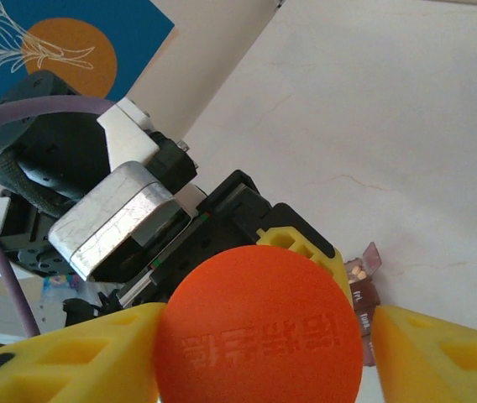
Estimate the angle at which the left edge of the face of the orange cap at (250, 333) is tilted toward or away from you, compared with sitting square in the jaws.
2 degrees away from me
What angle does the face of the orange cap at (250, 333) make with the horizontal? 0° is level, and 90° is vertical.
33 degrees
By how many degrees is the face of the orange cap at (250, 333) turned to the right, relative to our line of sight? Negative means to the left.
-5
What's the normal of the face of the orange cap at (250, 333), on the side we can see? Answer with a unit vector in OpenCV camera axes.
x=-0.11, y=-0.34, z=-0.93
